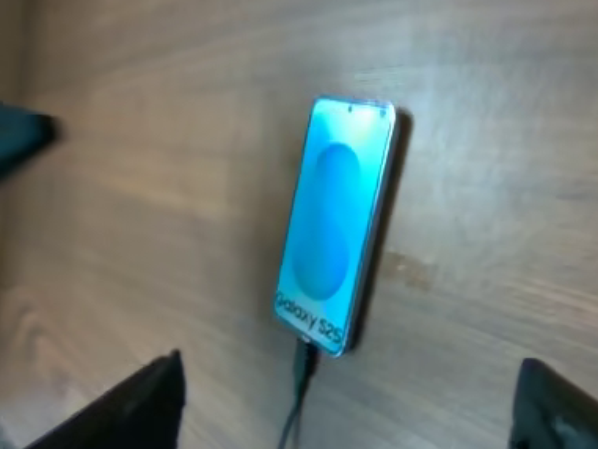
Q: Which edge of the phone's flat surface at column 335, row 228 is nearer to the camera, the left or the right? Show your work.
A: Normal (right, down, forward): x=-0.75, y=-0.02, z=-0.66
Result: the right edge
